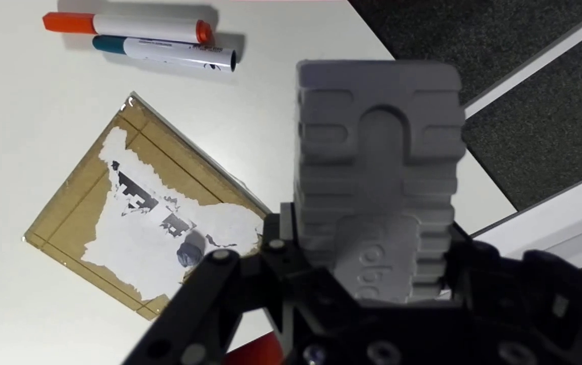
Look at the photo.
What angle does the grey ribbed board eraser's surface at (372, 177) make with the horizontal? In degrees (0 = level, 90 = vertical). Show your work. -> Normal (right, down, forward): x=0.01, y=0.22, z=-0.98
Up: x=-0.14, y=0.53, z=-0.83
Result: 22 degrees
